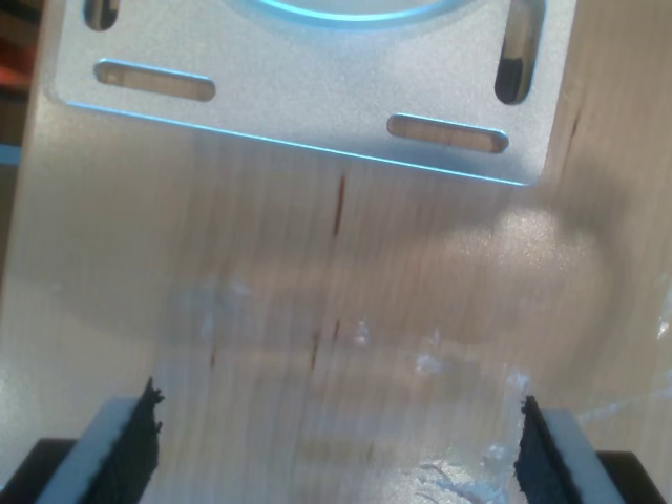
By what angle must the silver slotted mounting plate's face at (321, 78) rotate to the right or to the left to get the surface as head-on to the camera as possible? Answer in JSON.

{"turn": "right", "degrees": 1}

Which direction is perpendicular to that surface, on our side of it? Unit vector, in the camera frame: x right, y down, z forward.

x=0.00, y=0.11, z=-0.99

